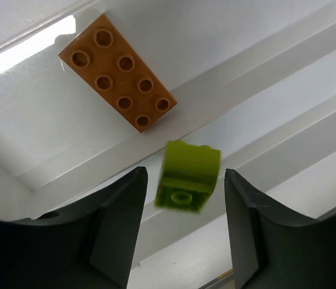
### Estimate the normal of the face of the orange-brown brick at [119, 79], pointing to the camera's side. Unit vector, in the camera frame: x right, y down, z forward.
[0.22, 0.48, -0.85]

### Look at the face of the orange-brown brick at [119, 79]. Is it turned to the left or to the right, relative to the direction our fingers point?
To the right

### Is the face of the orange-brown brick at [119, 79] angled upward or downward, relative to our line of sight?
Downward

